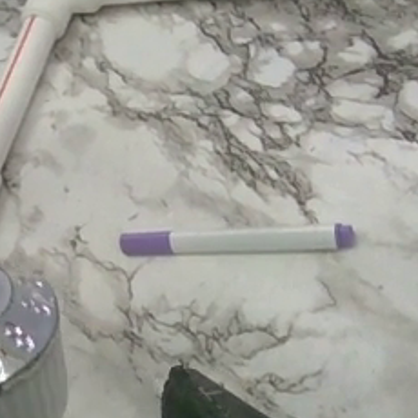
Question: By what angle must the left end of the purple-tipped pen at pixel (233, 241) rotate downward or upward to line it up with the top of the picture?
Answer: turn it upward by 2 deg

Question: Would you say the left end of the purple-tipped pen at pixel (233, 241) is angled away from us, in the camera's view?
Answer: yes

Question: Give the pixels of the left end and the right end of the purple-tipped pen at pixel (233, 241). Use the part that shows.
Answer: (120, 245) and (355, 238)

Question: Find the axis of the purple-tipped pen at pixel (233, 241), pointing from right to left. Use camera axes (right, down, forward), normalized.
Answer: x=-0.94, y=0.04, z=0.33

